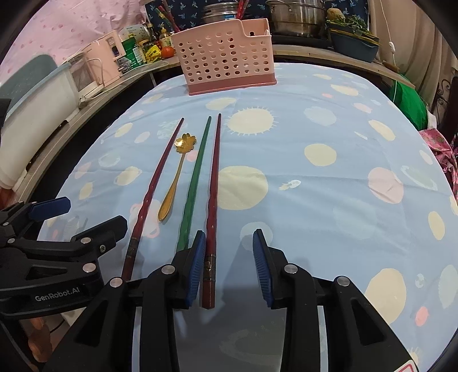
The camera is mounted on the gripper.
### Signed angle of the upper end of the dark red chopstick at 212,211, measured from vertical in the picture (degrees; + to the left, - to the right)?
-3

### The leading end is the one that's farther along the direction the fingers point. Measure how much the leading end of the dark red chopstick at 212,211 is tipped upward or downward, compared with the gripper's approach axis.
Up by 38°.

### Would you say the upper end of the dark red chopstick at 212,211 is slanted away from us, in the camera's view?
Yes.

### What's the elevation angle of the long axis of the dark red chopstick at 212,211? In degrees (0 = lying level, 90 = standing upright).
1°.

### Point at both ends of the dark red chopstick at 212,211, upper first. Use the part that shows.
219,113 and 208,308

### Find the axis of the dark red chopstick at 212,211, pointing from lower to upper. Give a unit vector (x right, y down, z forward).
(0.00, -0.77, 0.63)

